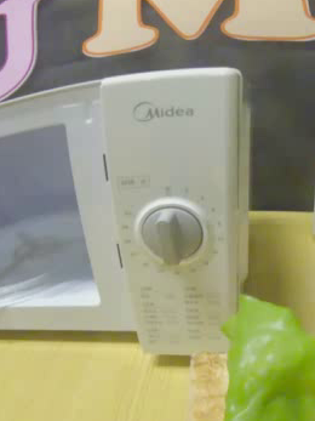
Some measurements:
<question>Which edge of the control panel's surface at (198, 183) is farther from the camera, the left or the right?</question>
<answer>left</answer>
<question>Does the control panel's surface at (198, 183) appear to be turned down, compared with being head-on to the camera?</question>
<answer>yes</answer>
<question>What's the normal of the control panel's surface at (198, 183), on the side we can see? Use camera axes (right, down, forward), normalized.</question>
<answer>[-0.25, 0.29, -0.92]</answer>
